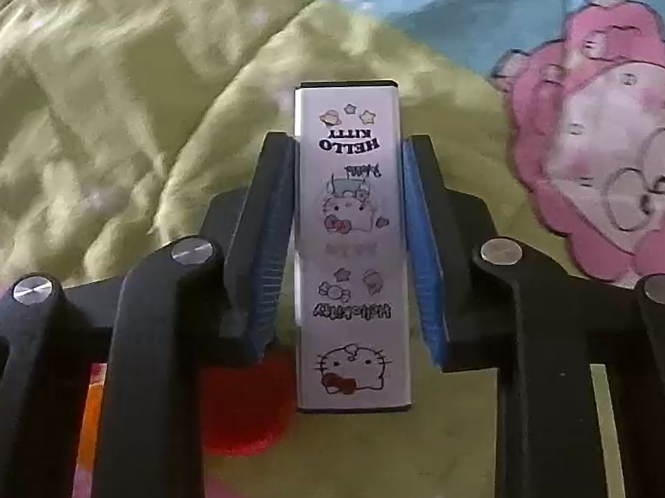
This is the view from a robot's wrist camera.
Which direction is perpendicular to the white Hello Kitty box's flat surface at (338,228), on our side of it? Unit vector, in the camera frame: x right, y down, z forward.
x=-0.12, y=0.02, z=-0.99
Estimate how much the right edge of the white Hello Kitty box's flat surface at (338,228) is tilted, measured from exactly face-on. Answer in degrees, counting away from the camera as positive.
-6
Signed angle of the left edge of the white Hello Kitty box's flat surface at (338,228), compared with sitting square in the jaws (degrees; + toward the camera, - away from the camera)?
-5
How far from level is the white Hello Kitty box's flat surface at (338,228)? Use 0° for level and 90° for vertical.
5°
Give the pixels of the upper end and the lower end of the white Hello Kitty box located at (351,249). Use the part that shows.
(346,81) and (356,414)
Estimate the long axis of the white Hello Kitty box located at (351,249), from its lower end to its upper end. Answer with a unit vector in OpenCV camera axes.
x=-0.02, y=-1.00, z=-0.02
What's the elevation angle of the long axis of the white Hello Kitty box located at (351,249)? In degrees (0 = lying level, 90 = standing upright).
4°
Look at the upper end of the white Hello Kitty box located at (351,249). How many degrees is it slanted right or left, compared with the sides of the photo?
2° left
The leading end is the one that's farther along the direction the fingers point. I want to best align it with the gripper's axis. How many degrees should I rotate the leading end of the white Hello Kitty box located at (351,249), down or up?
Turn it 51° down
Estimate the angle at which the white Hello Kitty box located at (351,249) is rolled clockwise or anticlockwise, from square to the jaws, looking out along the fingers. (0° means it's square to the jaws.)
2° anticlockwise
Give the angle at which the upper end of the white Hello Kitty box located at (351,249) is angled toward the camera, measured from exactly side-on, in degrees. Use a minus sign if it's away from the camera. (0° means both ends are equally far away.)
2
